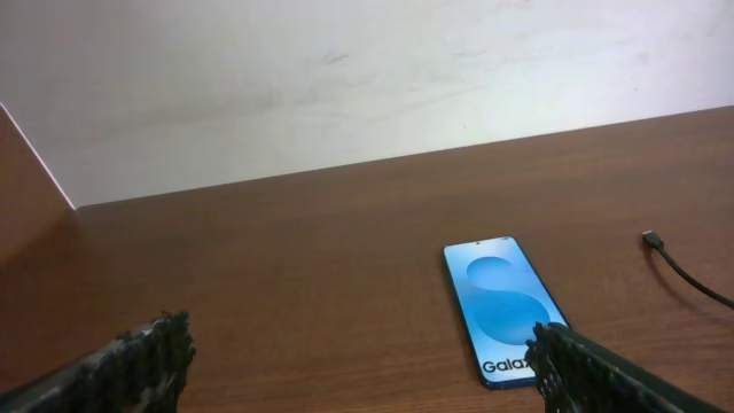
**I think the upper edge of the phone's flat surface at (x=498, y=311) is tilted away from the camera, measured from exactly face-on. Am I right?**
yes

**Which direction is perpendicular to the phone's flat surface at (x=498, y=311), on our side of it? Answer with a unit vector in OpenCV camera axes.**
[-0.17, -0.85, -0.50]

